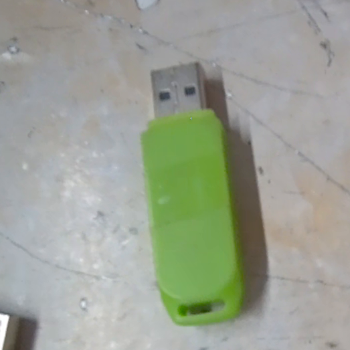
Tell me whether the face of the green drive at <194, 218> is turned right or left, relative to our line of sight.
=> left
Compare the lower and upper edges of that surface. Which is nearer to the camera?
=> the lower edge
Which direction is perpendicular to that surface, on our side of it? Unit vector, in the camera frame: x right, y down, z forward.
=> [-0.33, -0.33, -0.88]
